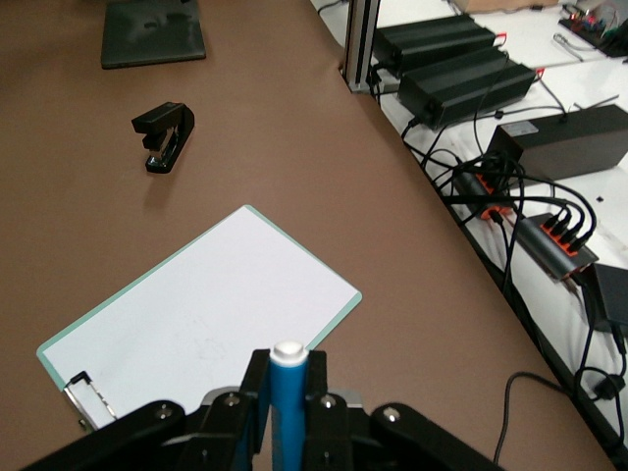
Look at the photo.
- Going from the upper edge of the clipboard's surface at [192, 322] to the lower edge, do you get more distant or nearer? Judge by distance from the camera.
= Nearer.
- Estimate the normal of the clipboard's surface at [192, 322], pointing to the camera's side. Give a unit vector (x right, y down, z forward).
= x=0.03, y=-0.62, z=-0.78
